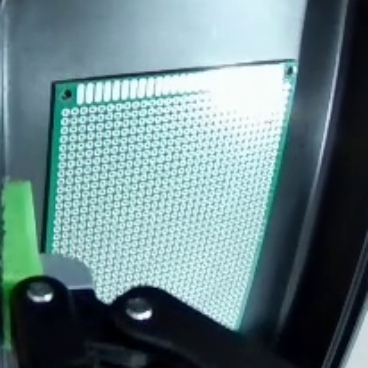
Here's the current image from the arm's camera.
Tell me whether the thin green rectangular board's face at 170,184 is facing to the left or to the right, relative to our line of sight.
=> Right.
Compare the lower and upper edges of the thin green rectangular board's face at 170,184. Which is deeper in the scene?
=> Lower.
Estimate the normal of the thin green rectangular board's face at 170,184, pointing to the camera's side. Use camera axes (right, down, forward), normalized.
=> (0.46, 0.48, -0.75)
